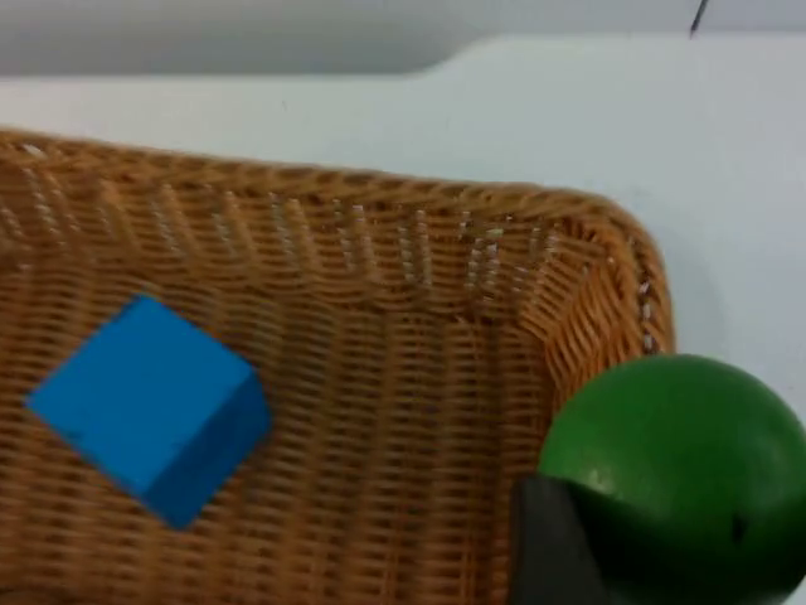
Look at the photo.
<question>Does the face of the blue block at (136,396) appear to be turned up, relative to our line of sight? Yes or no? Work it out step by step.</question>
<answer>Normal (right, down, forward): (0.01, -0.55, -0.84)
Result: Yes</answer>
